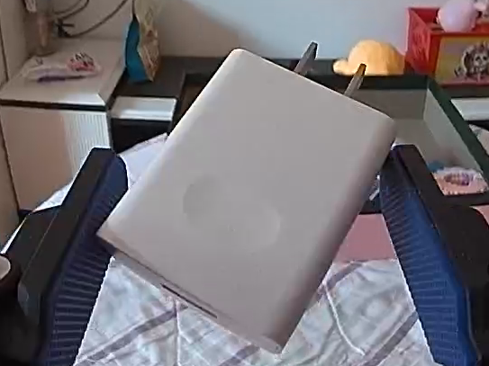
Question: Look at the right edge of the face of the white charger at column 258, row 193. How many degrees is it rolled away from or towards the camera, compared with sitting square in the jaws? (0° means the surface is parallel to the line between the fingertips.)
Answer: Towards by 1°

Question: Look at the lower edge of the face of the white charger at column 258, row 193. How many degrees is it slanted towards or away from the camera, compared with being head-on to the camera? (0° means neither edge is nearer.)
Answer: Towards by 21°

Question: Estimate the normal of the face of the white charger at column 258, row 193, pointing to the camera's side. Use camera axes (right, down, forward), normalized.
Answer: (-0.01, -0.37, -0.93)

